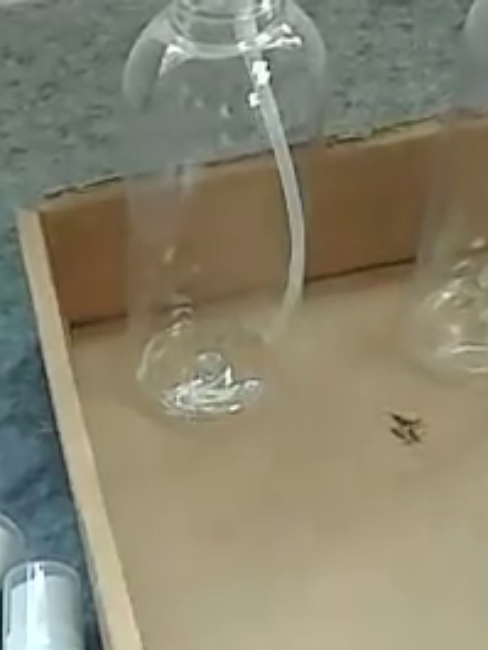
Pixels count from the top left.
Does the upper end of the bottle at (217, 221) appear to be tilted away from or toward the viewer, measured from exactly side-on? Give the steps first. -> Ends: upper (240, 0); lower (195, 417)
Axis, lower to upper (right, down, forward): [0.08, -0.60, -0.79]
Result: Toward
